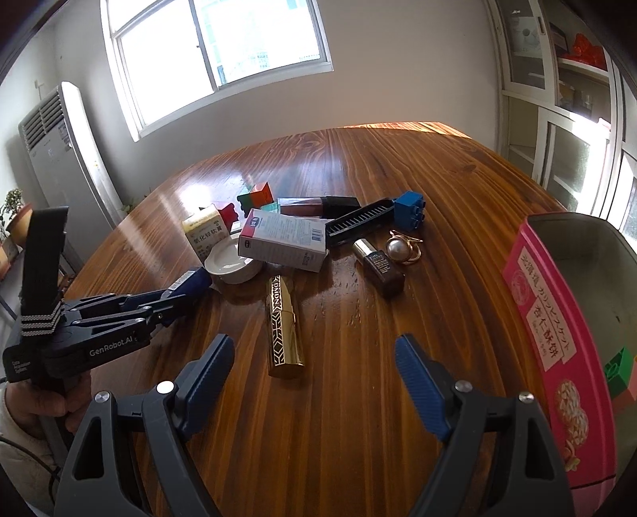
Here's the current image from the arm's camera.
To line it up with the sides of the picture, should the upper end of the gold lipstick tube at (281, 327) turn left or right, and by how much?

Turn it 6° right.

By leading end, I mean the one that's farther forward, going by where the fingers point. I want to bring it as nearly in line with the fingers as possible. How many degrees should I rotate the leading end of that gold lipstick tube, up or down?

Turn it 27° down.

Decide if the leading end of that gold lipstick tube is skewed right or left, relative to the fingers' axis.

Left.

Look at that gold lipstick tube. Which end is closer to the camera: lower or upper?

Lower.

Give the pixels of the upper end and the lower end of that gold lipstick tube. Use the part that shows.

(276, 275) and (287, 378)

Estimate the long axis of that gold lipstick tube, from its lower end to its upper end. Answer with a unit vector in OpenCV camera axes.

x=-0.19, y=-0.62, z=0.76

